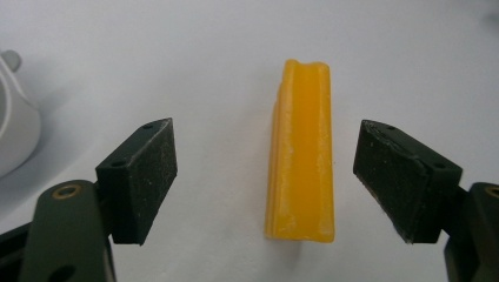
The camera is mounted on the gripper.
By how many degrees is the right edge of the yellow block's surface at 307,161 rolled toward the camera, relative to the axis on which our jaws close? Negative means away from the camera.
0
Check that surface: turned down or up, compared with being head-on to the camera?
up
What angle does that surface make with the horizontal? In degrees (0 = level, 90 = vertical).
1 degree
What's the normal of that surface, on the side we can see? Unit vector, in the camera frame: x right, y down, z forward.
[0.00, -0.36, -0.93]
